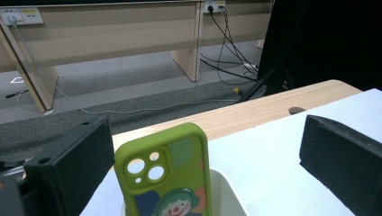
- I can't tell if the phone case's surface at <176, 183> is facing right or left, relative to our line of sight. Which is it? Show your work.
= Normal (right, down, forward): (0.40, 0.35, -0.85)
Result: right
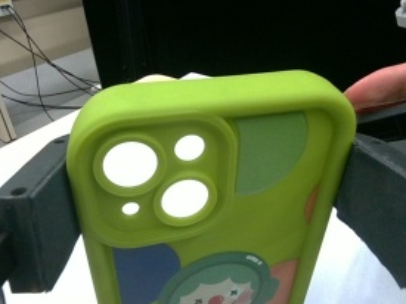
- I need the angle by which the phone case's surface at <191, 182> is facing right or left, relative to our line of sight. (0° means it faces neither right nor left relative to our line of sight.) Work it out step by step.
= Normal (right, down, forward): (0.22, 0.47, -0.86)
Result: 13° right
